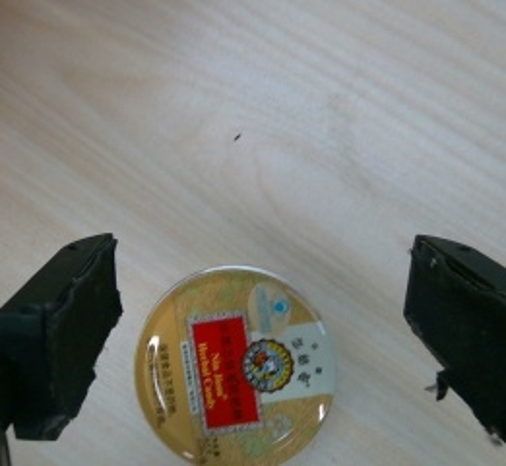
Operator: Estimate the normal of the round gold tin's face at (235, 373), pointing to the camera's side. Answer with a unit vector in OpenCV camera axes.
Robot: (0.06, -0.08, -0.99)
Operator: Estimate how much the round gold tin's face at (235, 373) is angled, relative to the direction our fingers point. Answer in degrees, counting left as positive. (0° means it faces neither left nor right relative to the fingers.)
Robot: 1
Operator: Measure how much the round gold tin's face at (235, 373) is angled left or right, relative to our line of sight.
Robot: 1 degree right
